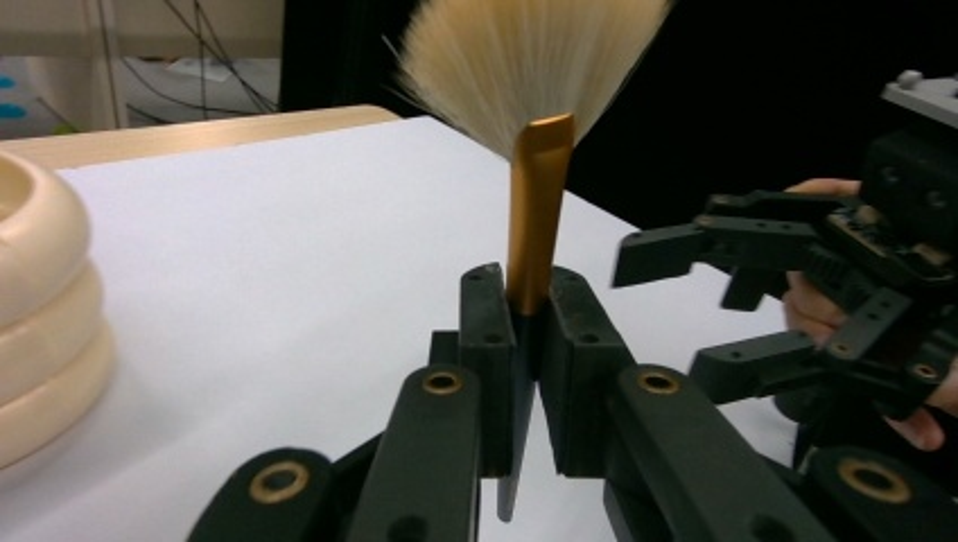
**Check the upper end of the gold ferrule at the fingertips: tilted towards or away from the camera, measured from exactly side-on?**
towards

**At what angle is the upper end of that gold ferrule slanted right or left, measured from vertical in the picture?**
right by 5°

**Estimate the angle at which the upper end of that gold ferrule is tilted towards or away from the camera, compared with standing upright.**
towards by 4°

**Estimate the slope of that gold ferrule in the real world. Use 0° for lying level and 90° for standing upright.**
75°

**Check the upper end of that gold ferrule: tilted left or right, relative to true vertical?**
left

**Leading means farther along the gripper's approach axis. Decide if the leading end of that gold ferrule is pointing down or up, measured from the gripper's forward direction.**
down

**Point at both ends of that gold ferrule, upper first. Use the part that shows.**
(544, 114) and (526, 315)

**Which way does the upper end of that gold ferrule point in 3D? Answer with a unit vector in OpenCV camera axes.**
(0.01, -0.82, -0.57)

